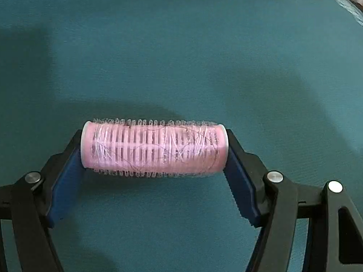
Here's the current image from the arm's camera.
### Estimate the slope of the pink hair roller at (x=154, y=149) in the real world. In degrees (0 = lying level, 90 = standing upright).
4 degrees

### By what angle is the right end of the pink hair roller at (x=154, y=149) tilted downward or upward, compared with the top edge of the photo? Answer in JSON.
{"direction": "up", "degrees": 1}

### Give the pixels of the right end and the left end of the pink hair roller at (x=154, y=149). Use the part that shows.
(x=228, y=145) and (x=80, y=148)

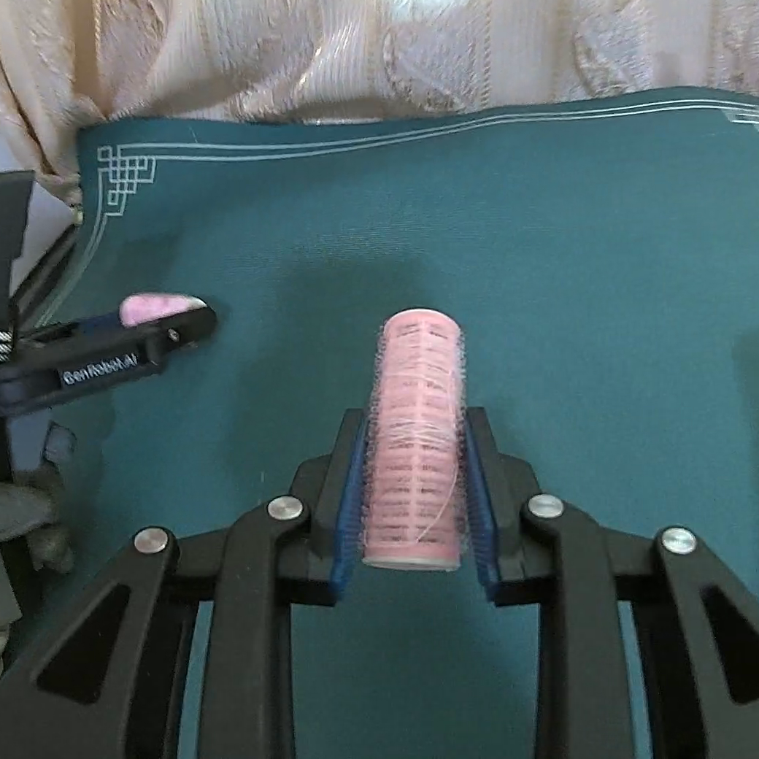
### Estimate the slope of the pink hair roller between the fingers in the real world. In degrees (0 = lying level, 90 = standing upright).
6 degrees

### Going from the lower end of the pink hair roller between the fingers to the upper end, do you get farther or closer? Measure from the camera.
farther

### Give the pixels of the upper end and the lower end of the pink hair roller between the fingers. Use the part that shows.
(x=421, y=309) and (x=411, y=569)

